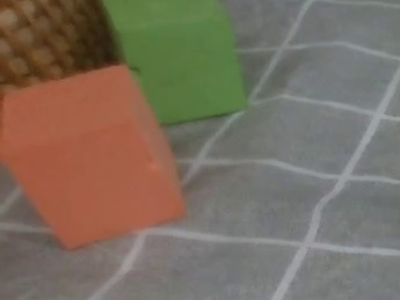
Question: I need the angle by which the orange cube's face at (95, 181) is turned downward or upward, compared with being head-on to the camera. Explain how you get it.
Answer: Normal (right, down, forward): [0.23, 0.52, -0.82]
Result: down by 34 deg

